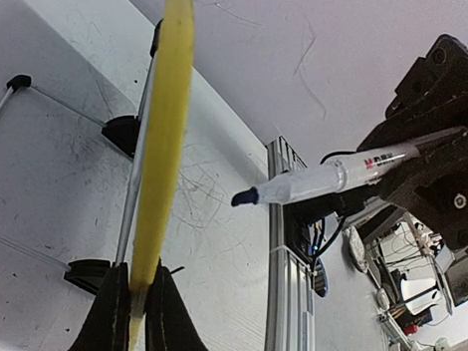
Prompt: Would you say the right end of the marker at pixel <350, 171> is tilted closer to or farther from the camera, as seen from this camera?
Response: farther from the camera

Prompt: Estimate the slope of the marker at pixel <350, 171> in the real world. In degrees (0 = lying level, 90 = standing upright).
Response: 39 degrees

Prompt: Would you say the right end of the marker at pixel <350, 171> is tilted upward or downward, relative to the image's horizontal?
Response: upward

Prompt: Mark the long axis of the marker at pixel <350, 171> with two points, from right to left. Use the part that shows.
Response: <466, 127> and <231, 203>

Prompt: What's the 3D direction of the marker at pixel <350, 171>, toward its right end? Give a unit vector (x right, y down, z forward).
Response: (0.90, -0.18, 0.39)

